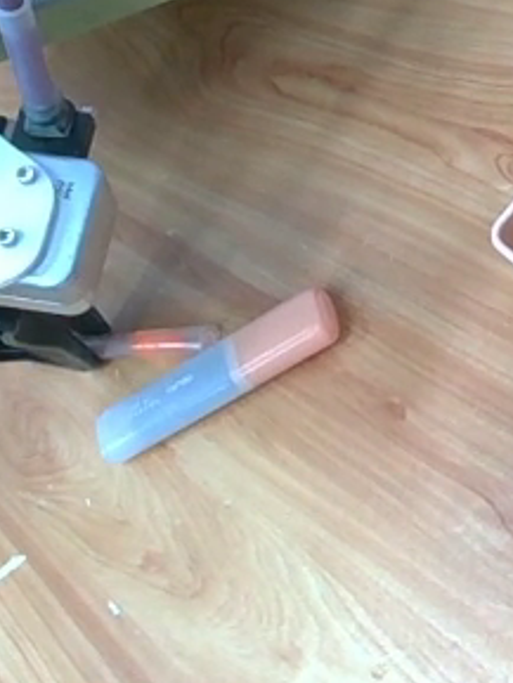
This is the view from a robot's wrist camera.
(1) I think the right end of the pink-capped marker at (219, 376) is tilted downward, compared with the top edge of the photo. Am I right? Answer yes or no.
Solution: no
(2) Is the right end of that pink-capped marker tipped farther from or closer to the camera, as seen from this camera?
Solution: closer to the camera
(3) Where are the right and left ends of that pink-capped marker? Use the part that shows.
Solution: (335, 307) and (99, 448)
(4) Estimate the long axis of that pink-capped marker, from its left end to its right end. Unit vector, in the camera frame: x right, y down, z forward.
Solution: x=0.76, y=-0.45, z=-0.46
